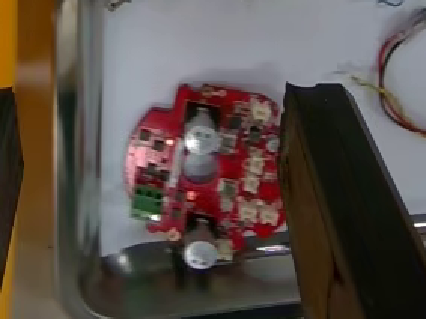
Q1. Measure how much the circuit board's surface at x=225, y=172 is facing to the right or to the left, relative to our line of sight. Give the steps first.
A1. Normal (right, down, forward): (0.07, 0.61, -0.79)
Result: 6° right

